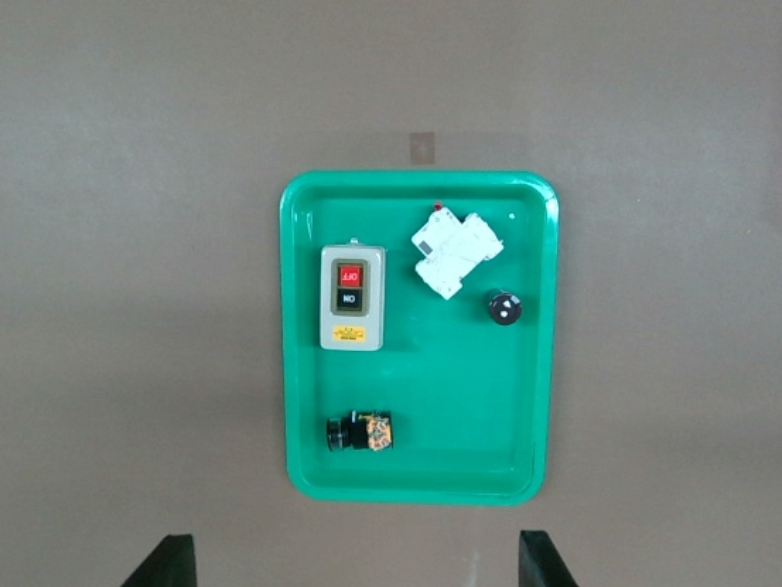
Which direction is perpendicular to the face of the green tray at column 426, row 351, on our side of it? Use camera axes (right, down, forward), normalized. (-0.07, 0.11, -0.99)
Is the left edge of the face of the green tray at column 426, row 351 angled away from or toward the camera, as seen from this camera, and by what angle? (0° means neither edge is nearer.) Away by 1°
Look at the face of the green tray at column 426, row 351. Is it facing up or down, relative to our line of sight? Down
